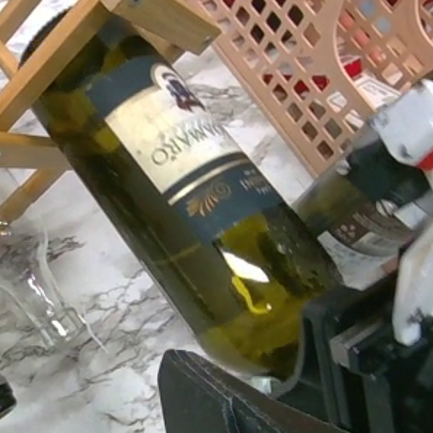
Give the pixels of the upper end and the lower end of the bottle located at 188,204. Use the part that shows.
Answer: 74,47 and 305,366
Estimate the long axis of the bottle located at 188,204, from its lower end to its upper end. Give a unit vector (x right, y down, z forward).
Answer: x=-0.57, y=-0.80, z=0.19
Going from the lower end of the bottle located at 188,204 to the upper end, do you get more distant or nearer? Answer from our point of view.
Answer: more distant
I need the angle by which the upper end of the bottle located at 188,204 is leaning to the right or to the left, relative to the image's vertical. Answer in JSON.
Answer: {"direction": "left", "degrees": 36}
